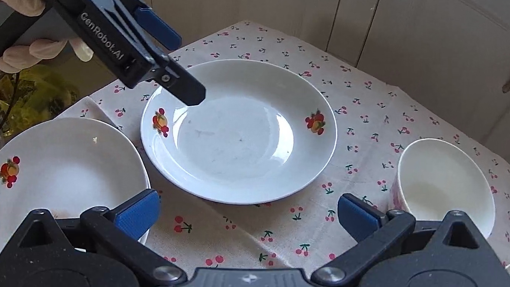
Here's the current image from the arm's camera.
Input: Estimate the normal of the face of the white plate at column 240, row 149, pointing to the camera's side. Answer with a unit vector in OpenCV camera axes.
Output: x=0.09, y=-0.64, z=-0.76
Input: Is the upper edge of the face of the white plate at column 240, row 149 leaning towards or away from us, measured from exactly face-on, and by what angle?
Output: Away from us by 39°
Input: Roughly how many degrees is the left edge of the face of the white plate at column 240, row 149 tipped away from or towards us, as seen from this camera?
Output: Towards us by 3°
